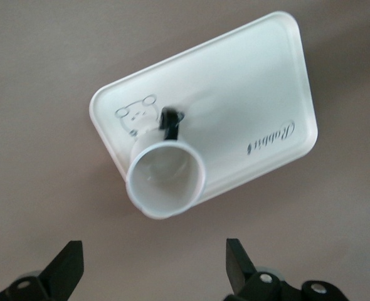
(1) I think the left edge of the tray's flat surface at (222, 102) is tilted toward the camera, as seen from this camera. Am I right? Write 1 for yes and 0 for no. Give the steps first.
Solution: Normal (right, down, forward): (0.21, 0.31, -0.93)
Result: 1
